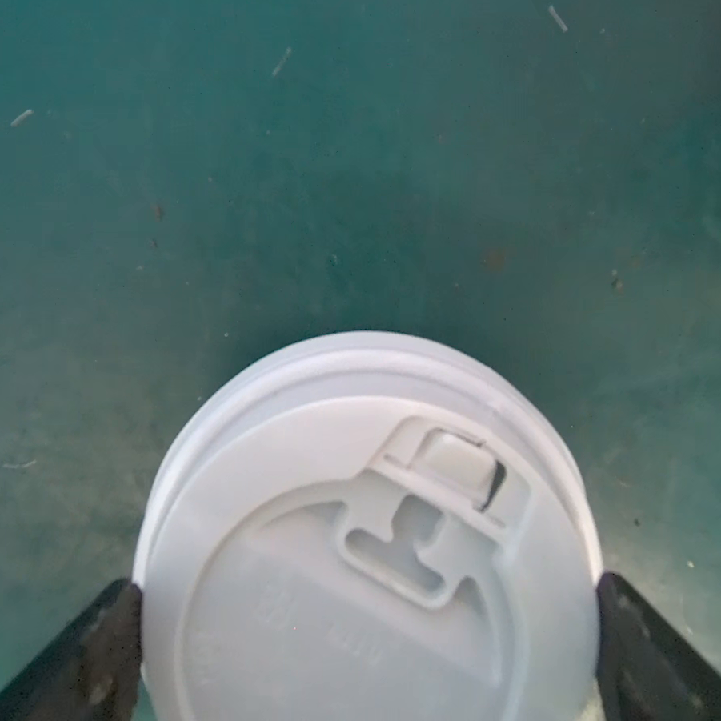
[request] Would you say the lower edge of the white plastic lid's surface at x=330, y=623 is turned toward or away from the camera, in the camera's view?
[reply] away
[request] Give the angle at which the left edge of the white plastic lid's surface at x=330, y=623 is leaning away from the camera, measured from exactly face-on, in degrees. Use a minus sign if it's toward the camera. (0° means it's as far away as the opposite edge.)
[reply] 4
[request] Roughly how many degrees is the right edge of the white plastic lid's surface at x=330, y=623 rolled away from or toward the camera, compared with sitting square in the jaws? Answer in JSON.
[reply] {"direction": "none", "degrees": 0}
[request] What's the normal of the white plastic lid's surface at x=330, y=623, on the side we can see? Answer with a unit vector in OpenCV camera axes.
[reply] (-0.01, 0.18, -0.98)
